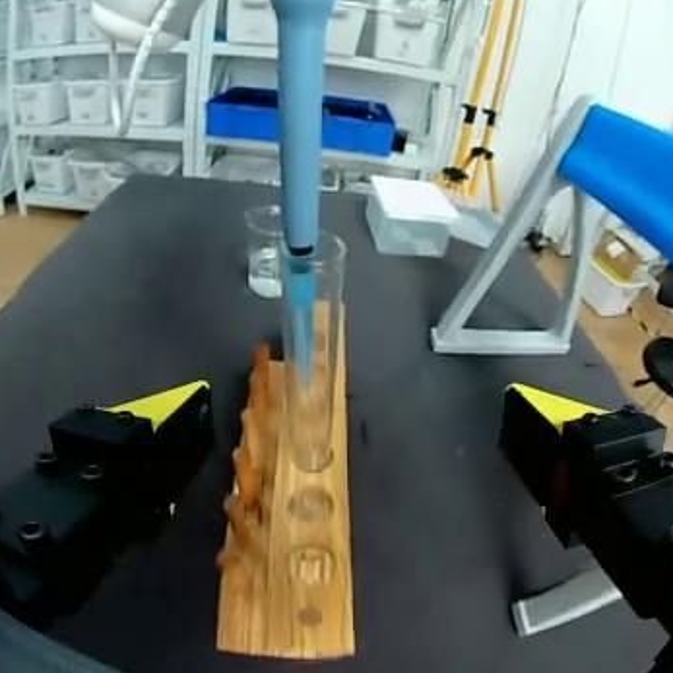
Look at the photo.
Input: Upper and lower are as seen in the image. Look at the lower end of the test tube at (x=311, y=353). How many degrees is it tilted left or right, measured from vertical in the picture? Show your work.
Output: Ends: lower (x=308, y=472); upper (x=317, y=233)
Result: left by 2 degrees
